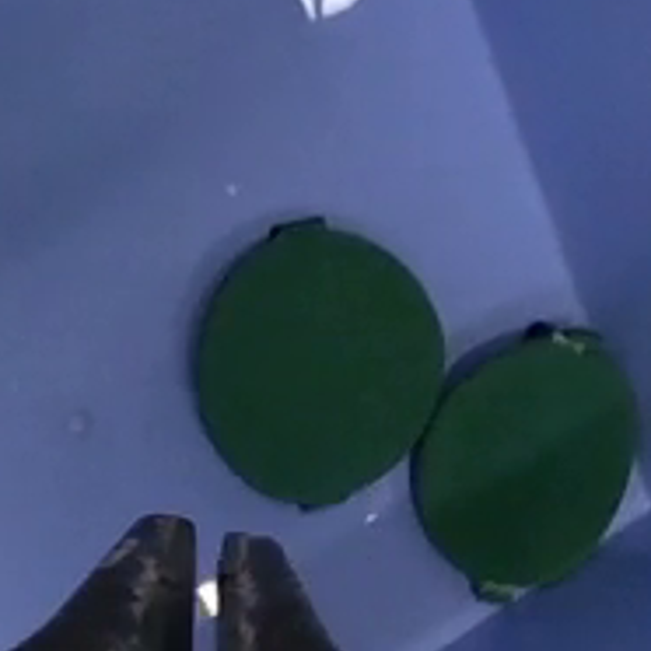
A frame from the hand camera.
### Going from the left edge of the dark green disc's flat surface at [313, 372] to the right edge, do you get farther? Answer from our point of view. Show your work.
Normal (right, down, forward): x=0.43, y=0.03, z=-0.90
Result: Yes.

